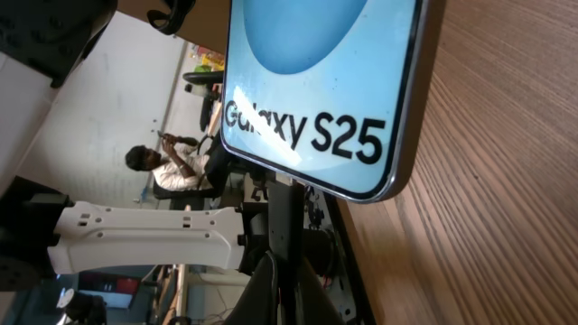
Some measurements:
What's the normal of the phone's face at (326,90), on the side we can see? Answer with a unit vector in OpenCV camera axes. [-0.76, 0.02, -0.65]
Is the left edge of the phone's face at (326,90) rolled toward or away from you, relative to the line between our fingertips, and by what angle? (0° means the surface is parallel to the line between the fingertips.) Away from me by 49°
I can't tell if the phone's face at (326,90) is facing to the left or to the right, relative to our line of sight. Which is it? To the left
